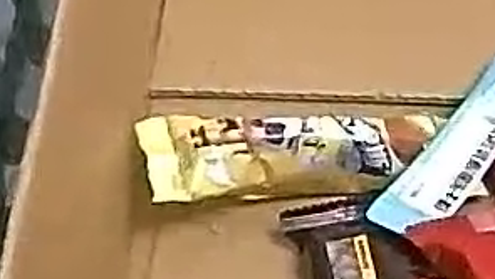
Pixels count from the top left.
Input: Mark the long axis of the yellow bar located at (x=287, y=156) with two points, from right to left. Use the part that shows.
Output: (x=440, y=143) and (x=135, y=170)
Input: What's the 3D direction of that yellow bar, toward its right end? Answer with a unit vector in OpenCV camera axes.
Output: (0.98, -0.08, 0.18)
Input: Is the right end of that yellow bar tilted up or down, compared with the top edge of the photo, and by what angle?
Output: Up by 5°
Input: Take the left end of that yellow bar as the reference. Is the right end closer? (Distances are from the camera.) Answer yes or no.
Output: No
